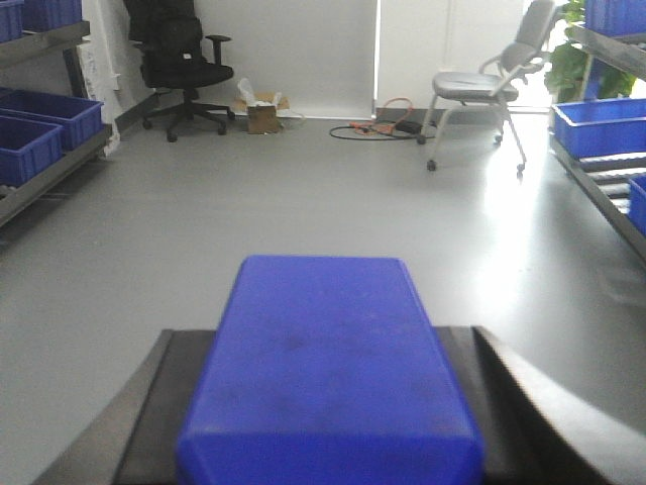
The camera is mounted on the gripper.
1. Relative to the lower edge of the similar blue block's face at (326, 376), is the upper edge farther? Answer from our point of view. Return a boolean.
True
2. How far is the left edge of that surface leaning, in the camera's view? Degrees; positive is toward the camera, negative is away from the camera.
1
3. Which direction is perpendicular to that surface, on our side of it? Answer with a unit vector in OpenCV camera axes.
[0.01, -0.90, -0.44]
